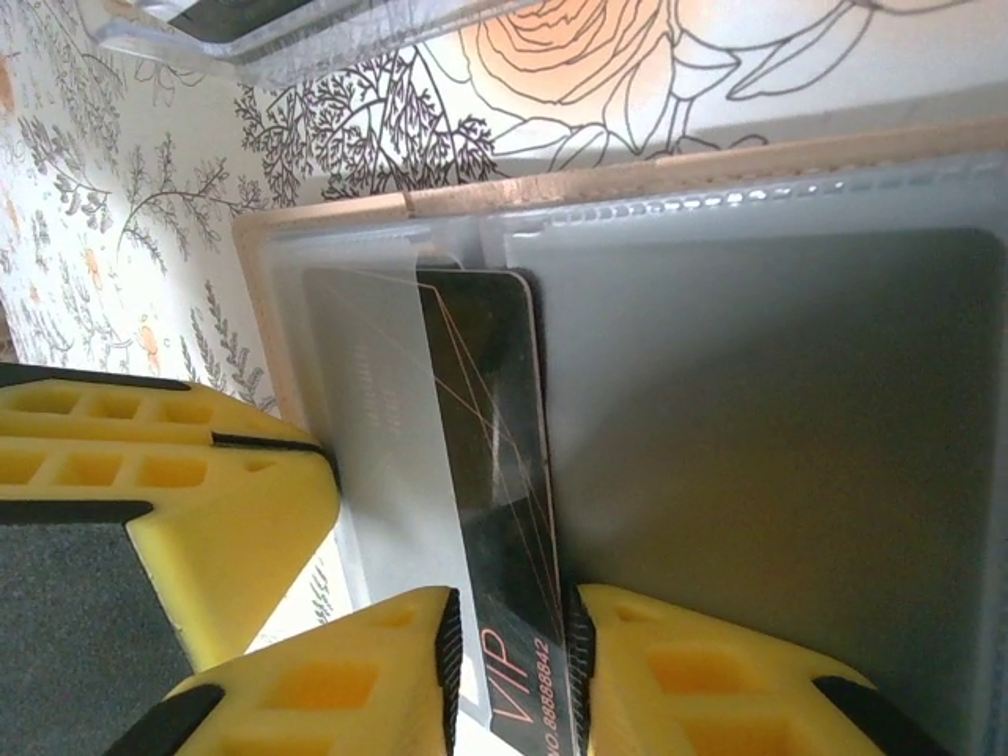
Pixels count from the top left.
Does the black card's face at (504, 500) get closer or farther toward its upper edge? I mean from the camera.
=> closer
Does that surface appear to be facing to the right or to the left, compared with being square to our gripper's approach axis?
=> left
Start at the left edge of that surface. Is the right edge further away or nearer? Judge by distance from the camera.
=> nearer
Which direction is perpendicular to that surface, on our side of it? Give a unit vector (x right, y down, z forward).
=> [-0.65, 0.26, -0.72]
